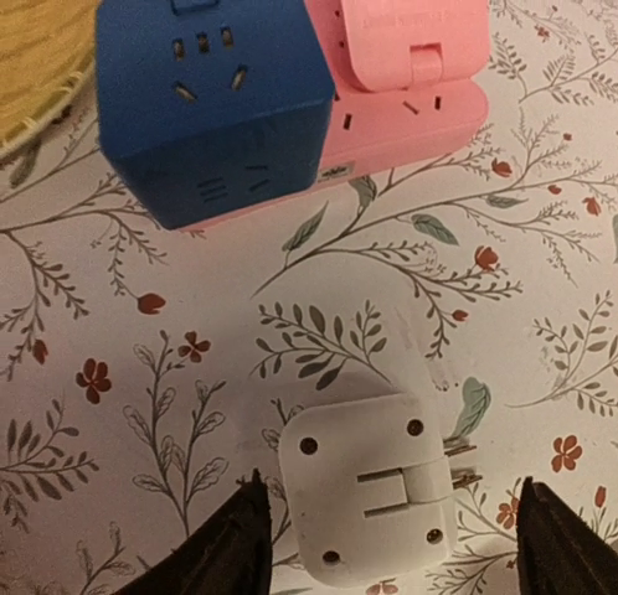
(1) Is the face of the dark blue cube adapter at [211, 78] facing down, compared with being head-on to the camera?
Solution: No.
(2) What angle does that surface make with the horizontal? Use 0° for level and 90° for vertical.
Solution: 12 deg.
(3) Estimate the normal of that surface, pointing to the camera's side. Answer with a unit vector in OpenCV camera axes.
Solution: (0.07, -0.10, -0.99)
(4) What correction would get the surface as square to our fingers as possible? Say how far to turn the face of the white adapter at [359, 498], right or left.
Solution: Turn it left by 15 deg.
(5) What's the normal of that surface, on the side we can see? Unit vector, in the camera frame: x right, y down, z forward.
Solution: (-0.01, -0.29, -0.96)
